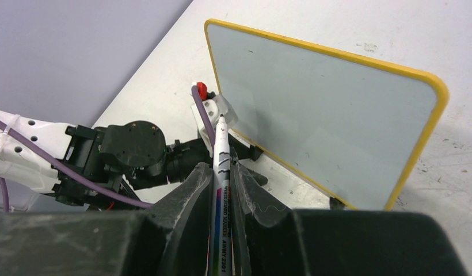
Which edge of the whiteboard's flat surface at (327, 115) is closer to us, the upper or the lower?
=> Upper
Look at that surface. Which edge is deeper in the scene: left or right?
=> Left
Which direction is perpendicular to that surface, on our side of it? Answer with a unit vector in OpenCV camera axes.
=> [-0.73, 0.56, -0.40]
